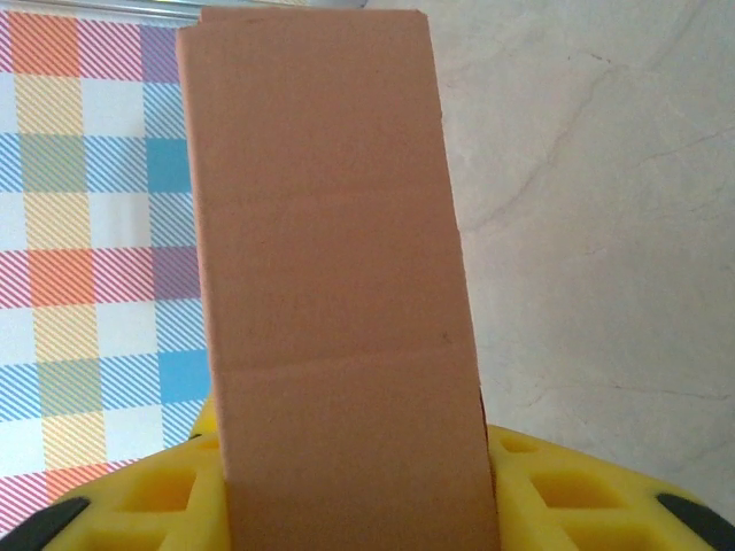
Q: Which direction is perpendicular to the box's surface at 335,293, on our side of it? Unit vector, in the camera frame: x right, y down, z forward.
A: x=0.08, y=-0.05, z=-1.00
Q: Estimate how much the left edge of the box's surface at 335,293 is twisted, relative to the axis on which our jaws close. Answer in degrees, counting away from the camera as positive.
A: -5
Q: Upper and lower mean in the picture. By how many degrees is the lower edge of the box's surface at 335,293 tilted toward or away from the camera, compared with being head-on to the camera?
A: 1 deg toward the camera
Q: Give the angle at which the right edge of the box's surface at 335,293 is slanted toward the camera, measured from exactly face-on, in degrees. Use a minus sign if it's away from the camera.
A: -1
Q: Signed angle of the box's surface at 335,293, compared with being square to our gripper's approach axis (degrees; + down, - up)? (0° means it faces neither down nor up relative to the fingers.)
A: -29
